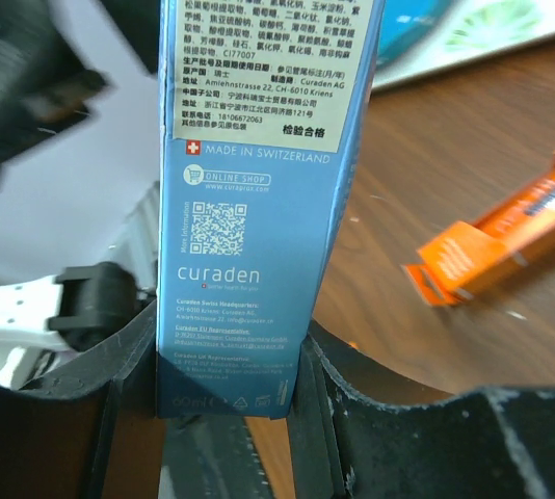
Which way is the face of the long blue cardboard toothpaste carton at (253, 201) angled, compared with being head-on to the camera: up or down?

Down

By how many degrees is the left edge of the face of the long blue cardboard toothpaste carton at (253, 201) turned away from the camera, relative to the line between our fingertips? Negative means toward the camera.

-5

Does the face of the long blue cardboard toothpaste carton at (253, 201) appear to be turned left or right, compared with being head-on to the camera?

Right

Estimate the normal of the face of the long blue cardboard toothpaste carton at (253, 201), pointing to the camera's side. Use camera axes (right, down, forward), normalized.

[0.19, 0.40, -0.90]

